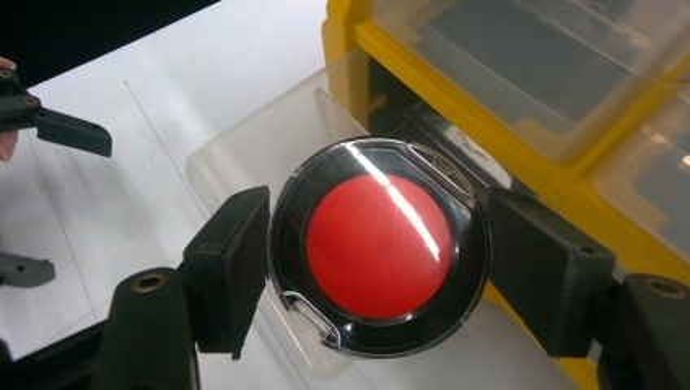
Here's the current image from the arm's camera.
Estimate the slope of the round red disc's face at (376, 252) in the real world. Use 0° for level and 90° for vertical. 15°
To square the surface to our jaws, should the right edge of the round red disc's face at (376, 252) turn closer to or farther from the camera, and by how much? turn it farther from the camera by 2°
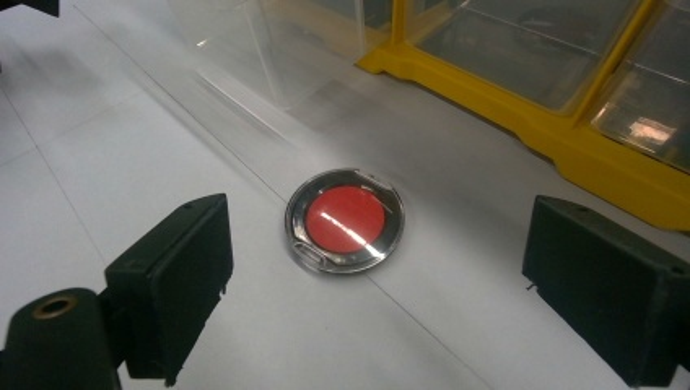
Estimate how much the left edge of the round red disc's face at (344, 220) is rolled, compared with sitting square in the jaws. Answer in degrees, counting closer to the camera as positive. -5
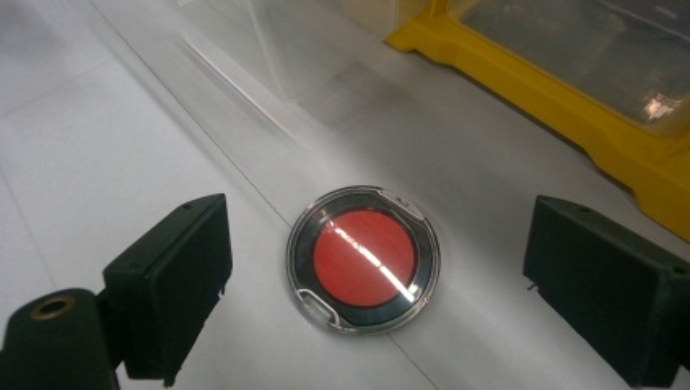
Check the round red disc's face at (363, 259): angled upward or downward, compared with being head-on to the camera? upward
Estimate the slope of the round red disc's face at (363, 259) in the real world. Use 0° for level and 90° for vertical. 0°
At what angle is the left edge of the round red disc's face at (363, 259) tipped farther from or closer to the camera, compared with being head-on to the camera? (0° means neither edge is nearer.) 0°
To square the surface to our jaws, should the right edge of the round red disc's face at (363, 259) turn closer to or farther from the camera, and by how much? turn it farther from the camera by 3°
